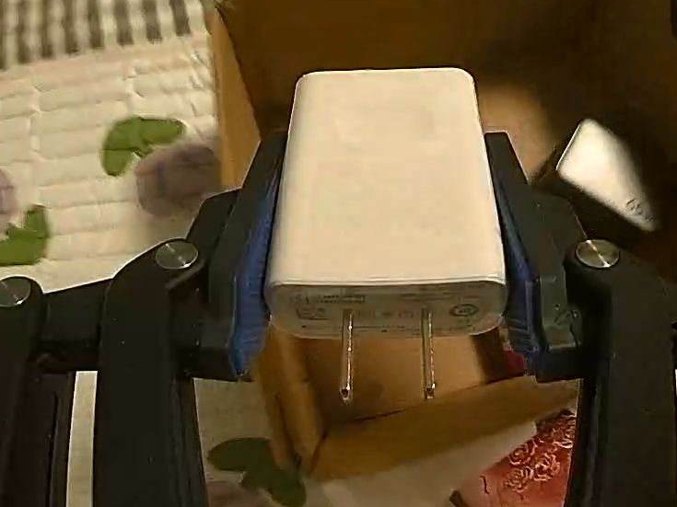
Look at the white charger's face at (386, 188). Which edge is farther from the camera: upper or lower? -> the upper edge
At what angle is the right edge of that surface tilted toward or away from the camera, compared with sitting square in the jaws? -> 0 degrees
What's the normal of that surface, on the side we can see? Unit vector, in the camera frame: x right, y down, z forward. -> x=-0.05, y=-0.54, z=-0.84
